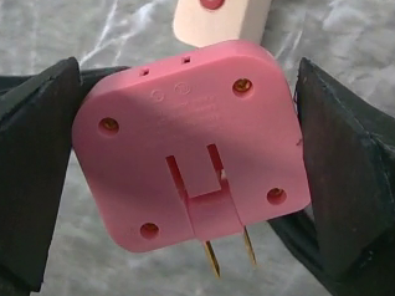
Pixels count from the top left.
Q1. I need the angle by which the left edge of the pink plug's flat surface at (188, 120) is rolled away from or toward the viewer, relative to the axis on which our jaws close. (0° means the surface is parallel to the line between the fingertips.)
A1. 0°

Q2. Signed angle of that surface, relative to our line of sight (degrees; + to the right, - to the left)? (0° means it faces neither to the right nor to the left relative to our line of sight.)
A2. -2

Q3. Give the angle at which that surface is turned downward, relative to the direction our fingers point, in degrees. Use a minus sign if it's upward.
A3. -34

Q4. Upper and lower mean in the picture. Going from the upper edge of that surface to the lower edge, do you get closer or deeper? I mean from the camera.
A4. deeper

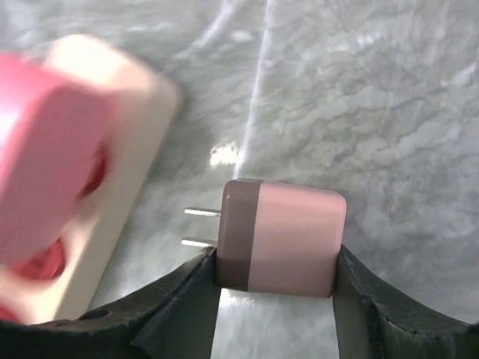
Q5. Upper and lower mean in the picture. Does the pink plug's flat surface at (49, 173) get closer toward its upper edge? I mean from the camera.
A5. yes

